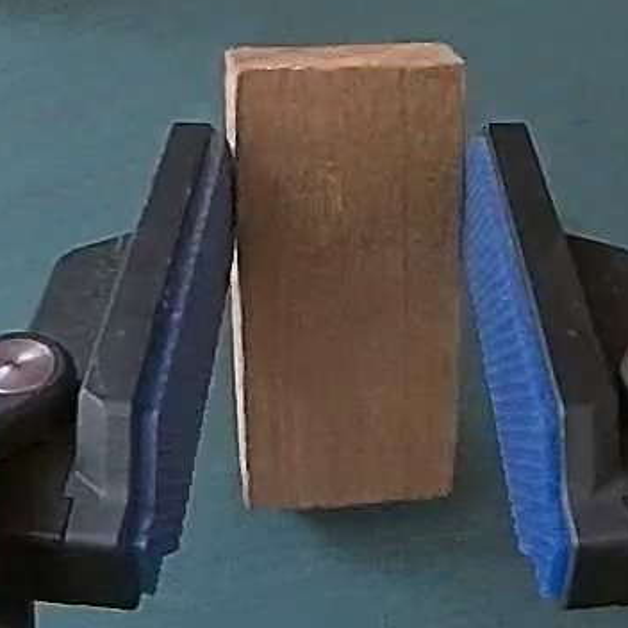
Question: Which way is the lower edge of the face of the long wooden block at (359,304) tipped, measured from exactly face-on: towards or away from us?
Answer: Away.

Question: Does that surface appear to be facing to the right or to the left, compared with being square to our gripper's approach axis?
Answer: Right.

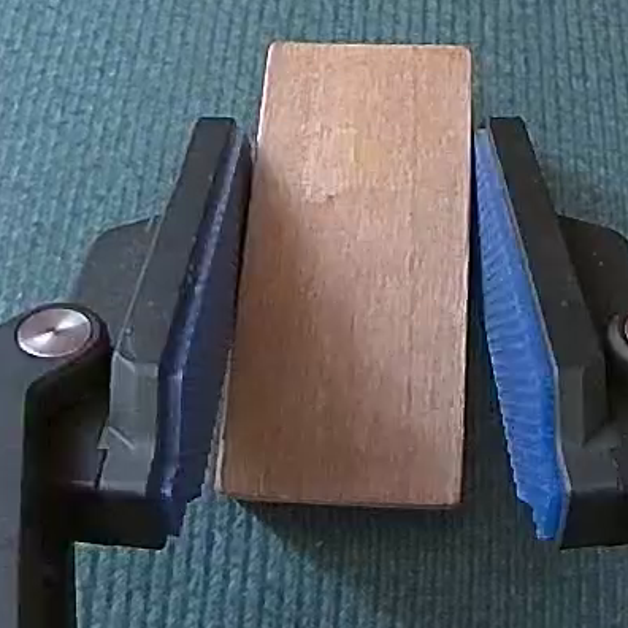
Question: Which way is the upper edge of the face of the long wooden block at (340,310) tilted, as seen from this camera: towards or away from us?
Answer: Away.

